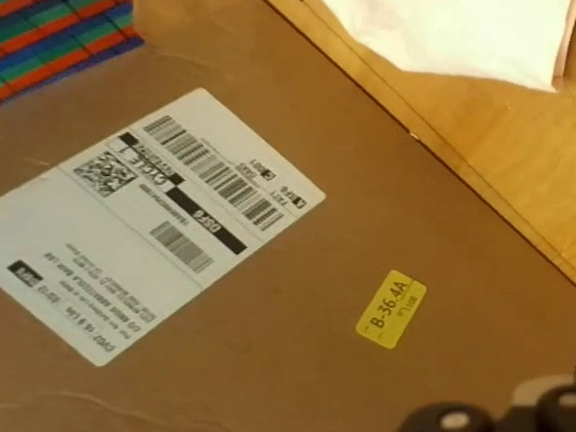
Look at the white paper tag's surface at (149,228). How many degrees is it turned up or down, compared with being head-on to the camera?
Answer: Up by 27 deg
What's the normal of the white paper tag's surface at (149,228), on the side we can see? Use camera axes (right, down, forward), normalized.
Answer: (0.11, -0.46, -0.88)
